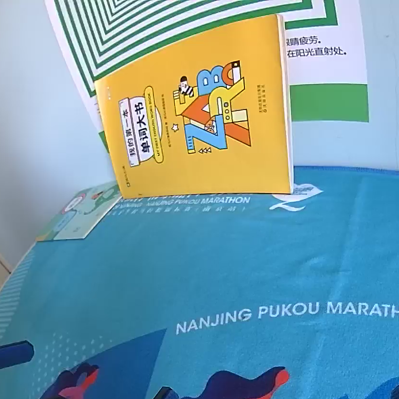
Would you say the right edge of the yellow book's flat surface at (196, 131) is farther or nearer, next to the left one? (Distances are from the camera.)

Nearer.

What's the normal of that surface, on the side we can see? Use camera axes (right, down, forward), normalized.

x=-0.59, y=0.32, z=-0.74

